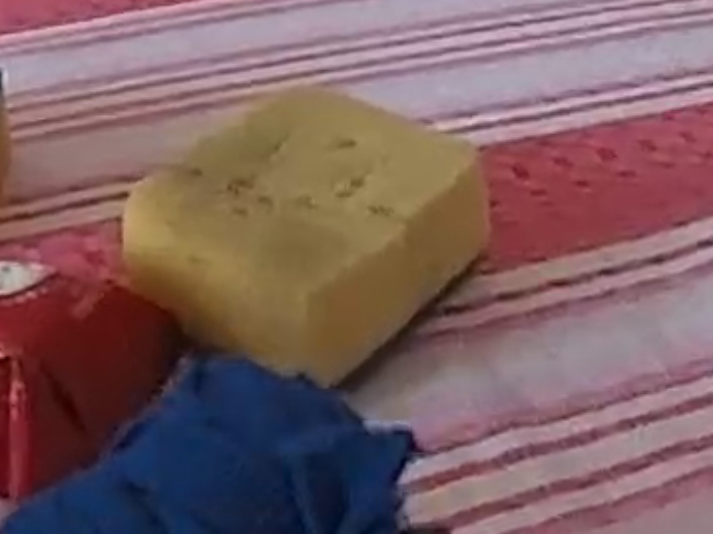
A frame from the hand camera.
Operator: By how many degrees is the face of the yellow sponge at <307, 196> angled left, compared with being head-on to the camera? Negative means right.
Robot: 0
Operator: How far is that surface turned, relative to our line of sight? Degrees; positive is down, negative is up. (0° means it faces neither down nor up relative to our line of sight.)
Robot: -55
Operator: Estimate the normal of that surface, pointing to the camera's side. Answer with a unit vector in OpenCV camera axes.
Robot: [0.03, -0.78, -0.62]
